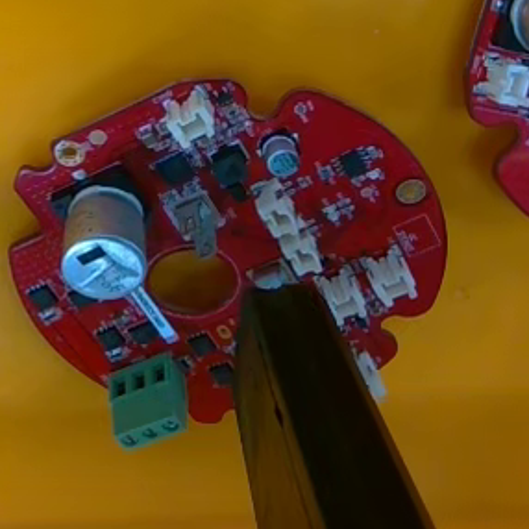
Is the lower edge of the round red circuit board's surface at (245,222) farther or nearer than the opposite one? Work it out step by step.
Normal (right, down, forward): [0.15, 0.69, -0.70]
Result: Farther

